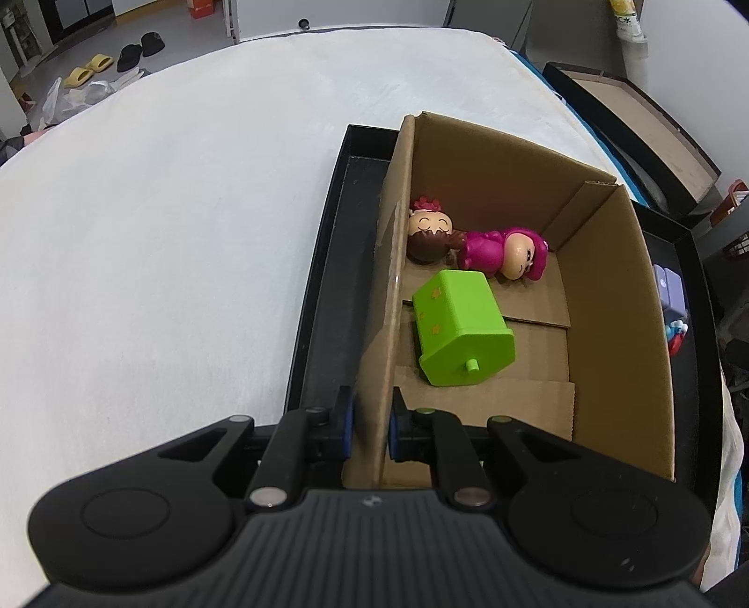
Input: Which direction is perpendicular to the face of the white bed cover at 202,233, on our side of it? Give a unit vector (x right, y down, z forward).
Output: (0.11, -0.39, -0.92)
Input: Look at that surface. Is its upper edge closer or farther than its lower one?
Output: farther
